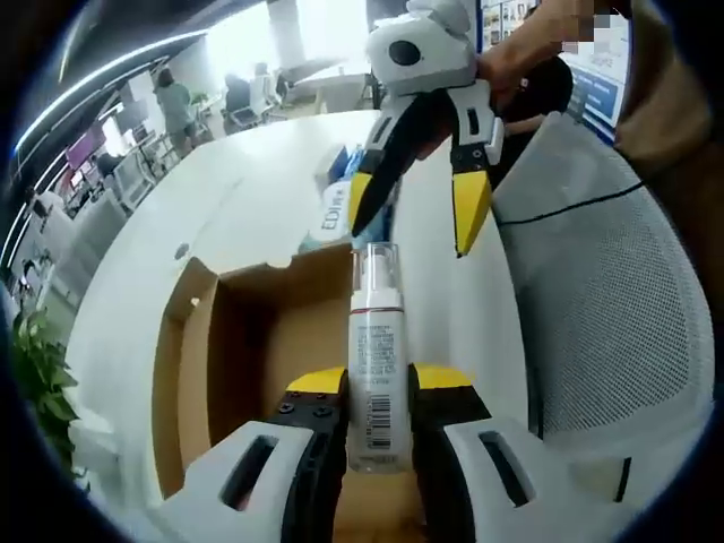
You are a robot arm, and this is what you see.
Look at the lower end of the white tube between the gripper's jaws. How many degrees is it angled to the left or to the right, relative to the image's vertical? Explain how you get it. Ends: lower (379, 472); upper (375, 243)
Result: 1° right.
